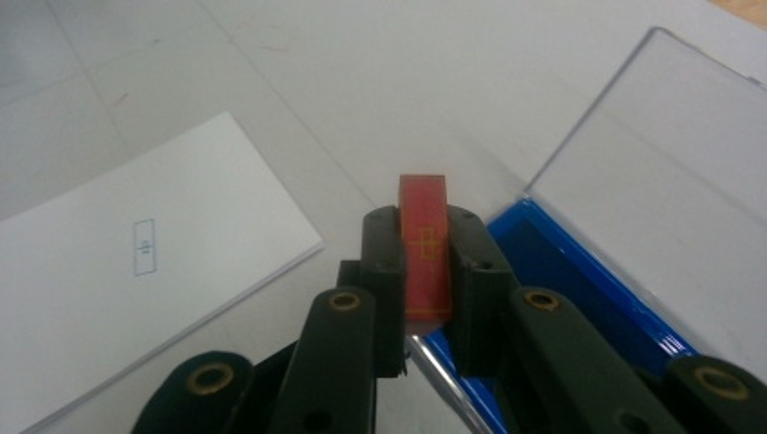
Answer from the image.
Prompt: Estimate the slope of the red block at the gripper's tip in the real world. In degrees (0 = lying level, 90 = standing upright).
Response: 5°

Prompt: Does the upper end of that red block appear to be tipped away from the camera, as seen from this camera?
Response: yes

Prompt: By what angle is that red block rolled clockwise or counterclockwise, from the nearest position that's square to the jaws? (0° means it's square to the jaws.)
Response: 1° counterclockwise

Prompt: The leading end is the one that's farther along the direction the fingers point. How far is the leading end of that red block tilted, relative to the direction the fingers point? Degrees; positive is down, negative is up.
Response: -47

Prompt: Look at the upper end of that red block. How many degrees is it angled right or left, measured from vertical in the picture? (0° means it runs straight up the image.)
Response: 3° left

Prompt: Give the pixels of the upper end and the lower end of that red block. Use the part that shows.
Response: (422,175) and (431,333)

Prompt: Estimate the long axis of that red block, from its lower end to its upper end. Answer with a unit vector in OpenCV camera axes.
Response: (-0.01, -0.90, 0.43)

